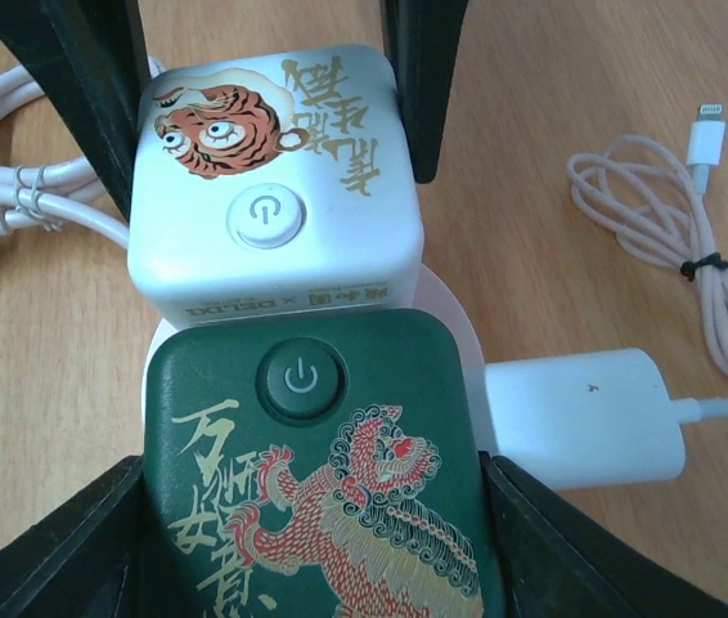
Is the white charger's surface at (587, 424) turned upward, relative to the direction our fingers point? Yes
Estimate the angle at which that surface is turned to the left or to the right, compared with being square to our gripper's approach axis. To the left by 1°
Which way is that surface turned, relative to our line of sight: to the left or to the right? To the right
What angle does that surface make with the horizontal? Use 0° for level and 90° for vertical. 9°
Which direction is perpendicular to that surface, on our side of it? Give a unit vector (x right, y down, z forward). x=0.08, y=-0.23, z=-0.97
